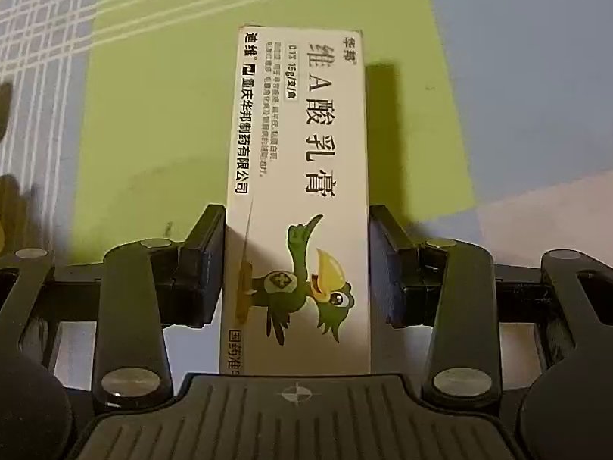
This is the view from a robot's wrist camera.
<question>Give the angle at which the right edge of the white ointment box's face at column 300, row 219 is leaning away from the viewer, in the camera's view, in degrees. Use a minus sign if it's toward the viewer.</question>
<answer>2</answer>
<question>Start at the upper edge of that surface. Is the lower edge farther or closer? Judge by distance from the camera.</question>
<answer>closer</answer>
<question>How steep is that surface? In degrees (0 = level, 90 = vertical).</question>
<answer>18°</answer>
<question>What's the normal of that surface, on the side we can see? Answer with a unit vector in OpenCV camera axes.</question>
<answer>x=0.04, y=-0.24, z=-0.97</answer>
